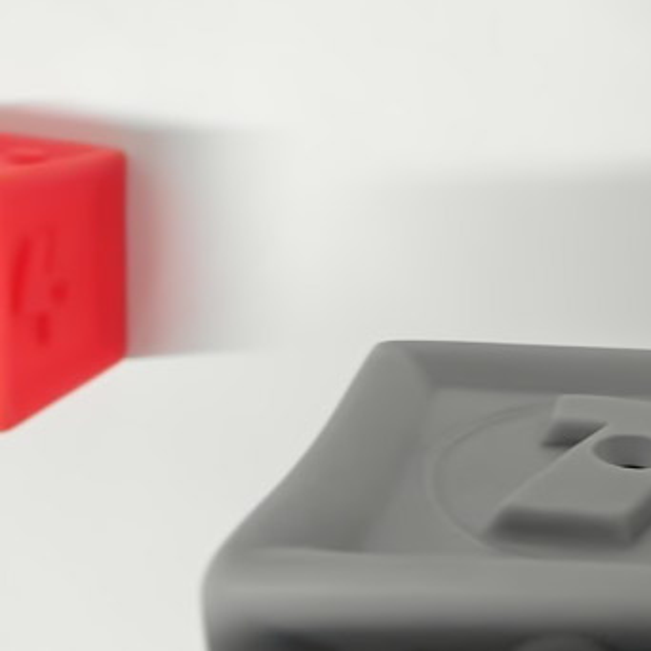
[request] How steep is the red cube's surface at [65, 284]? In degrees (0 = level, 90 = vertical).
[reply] 89 deg
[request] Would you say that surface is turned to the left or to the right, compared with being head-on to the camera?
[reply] to the right
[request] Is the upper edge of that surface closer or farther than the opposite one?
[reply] closer
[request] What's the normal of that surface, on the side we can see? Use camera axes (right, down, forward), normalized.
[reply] x=0.95, y=0.13, z=-0.28
